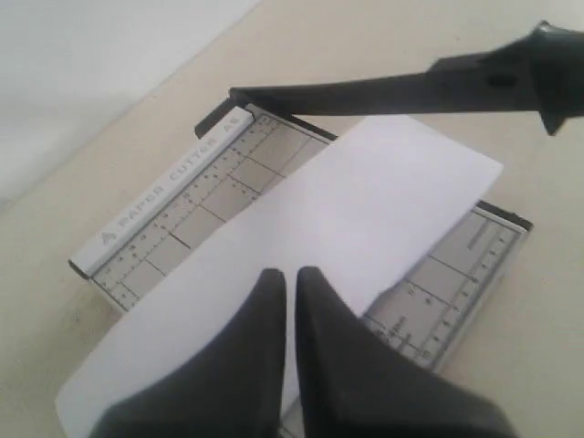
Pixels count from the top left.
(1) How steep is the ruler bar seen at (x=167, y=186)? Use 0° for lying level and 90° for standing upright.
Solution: 0 degrees
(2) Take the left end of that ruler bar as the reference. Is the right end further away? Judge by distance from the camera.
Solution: yes
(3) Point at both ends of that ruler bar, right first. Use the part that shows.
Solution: (x=248, y=110) and (x=76, y=270)
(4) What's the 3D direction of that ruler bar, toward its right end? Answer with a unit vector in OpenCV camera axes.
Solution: x=0.64, y=-0.71, z=0.30
